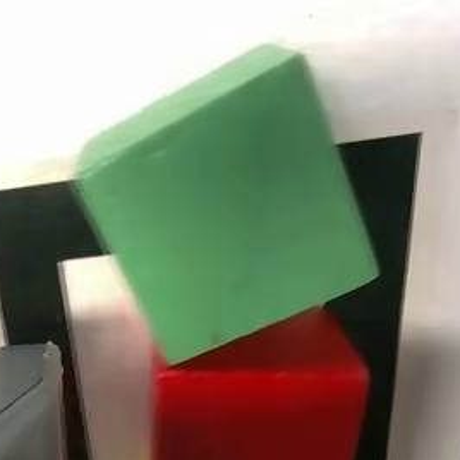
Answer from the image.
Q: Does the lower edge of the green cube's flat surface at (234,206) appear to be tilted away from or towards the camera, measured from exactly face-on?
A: away from the camera
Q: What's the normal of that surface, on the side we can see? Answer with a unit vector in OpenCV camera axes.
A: [0.13, 0.25, -0.96]
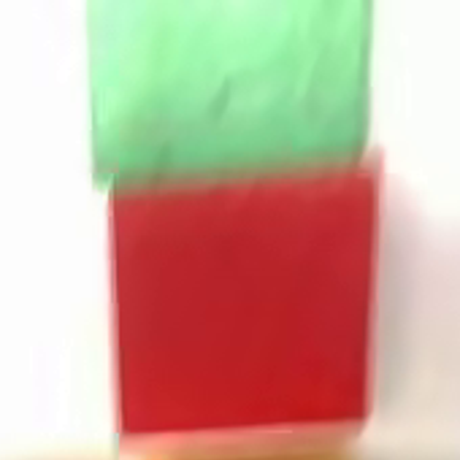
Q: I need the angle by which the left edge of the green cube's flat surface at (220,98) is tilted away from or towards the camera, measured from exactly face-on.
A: 2 deg towards the camera
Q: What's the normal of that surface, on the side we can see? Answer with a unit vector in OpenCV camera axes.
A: [0.05, 0.05, -1.00]
